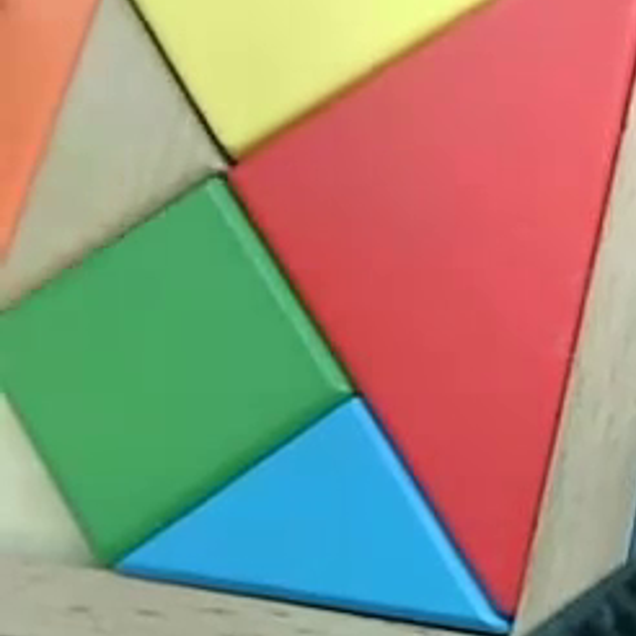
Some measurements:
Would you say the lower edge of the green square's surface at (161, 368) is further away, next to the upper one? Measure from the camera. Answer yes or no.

No

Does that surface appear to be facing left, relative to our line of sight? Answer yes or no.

Yes

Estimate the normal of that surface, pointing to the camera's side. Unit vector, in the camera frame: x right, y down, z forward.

[-0.43, -0.24, -0.87]

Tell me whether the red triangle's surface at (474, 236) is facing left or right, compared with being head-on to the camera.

Left

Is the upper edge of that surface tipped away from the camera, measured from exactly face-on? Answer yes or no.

Yes

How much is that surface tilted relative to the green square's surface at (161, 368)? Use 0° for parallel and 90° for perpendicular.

1°

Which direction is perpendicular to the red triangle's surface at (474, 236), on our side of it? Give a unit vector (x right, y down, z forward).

[-0.41, -0.23, -0.88]

